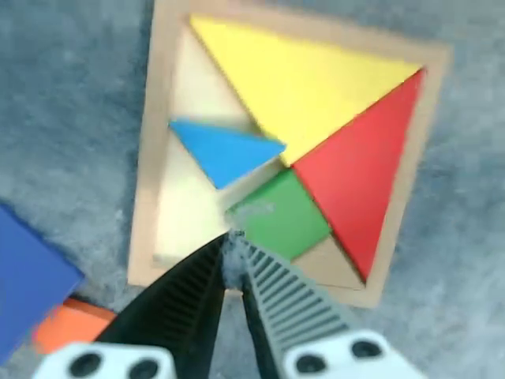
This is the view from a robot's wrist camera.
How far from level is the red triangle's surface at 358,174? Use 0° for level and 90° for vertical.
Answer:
1 degree
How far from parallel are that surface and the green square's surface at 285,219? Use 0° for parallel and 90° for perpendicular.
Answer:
1 degree
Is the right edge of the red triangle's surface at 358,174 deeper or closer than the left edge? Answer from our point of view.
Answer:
deeper
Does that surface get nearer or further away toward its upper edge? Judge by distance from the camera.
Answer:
nearer
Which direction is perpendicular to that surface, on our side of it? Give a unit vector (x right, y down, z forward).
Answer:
(0.11, 0.24, -0.97)
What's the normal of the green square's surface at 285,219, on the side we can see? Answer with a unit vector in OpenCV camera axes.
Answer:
(0.13, 0.22, -0.97)
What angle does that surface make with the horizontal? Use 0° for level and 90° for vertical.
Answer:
2 degrees
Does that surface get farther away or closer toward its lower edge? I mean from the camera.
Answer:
farther away
